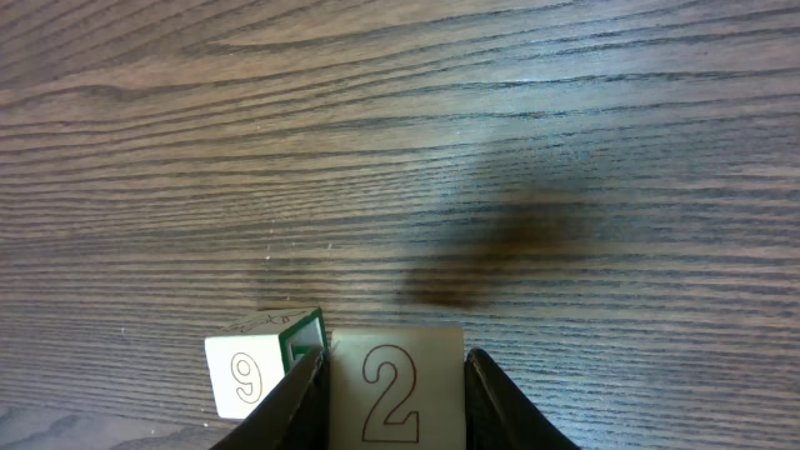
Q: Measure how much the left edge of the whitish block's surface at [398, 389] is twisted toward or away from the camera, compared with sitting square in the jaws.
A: 1 degree away from the camera
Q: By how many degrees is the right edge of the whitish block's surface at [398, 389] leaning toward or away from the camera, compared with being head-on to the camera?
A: 1 degree toward the camera
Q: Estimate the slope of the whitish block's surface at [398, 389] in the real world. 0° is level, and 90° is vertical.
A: 32 degrees
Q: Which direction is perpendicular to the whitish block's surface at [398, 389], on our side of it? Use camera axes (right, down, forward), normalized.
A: (-0.01, -0.38, -0.93)
